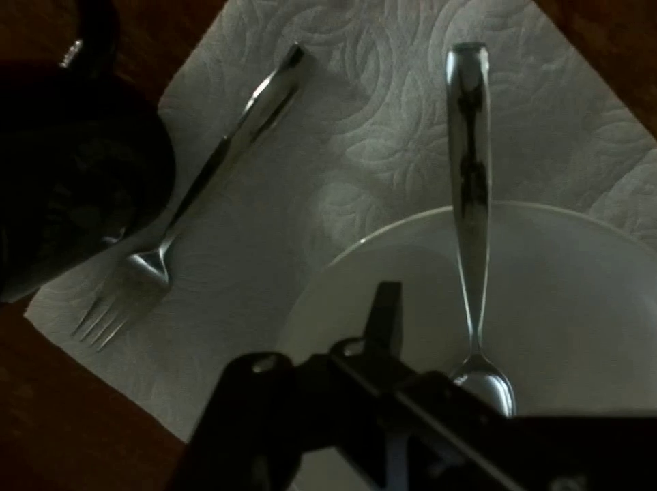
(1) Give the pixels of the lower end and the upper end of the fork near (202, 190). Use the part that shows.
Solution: (90, 347) and (303, 49)
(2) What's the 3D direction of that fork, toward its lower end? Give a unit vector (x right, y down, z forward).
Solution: (-0.58, 0.71, 0.39)
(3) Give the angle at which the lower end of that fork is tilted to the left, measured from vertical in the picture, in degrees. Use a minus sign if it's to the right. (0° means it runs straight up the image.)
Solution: 36
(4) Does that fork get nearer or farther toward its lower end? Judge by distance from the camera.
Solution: Farther
